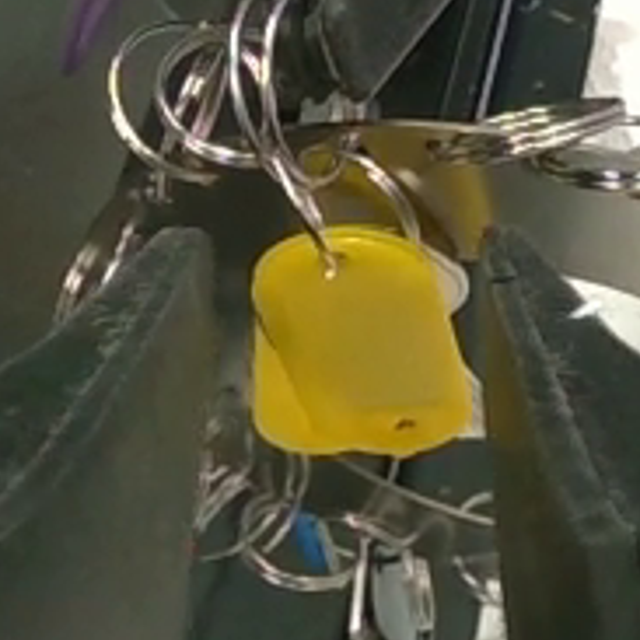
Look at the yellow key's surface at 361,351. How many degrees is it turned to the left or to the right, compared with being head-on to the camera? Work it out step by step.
Normal (right, down, forward): x=-0.11, y=0.64, z=-0.76
Result: Left by 6°.
